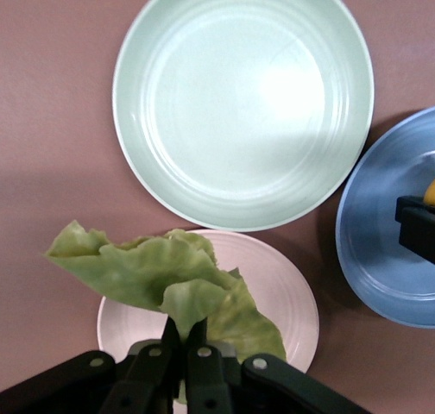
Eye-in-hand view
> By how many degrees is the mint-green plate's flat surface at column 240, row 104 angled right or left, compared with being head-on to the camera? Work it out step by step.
Normal (right, down, forward): x=0.04, y=0.22, z=-0.97
Result: 6 degrees right
